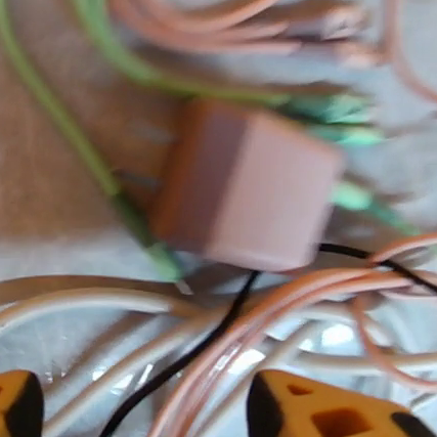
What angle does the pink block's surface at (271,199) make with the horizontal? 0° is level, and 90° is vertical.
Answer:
5 degrees
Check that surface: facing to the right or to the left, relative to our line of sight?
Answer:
to the right
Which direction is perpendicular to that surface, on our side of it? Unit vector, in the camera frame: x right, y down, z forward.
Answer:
x=0.35, y=0.24, z=-0.90
